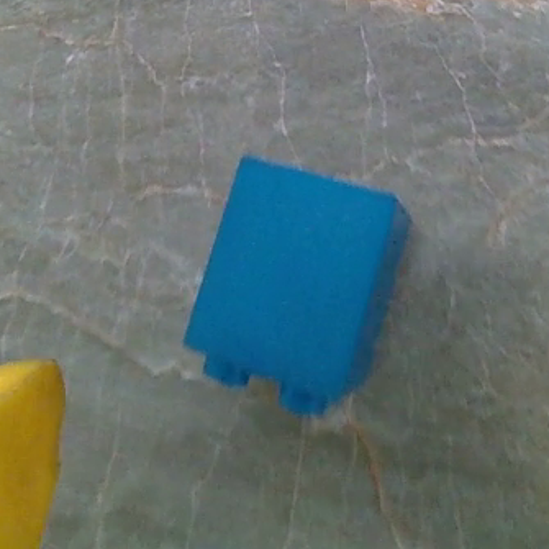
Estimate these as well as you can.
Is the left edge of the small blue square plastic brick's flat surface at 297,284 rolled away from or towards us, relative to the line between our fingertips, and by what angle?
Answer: Away by 13°
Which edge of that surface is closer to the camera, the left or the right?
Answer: Right
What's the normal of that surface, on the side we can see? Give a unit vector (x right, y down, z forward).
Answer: [-0.28, -0.03, -0.96]
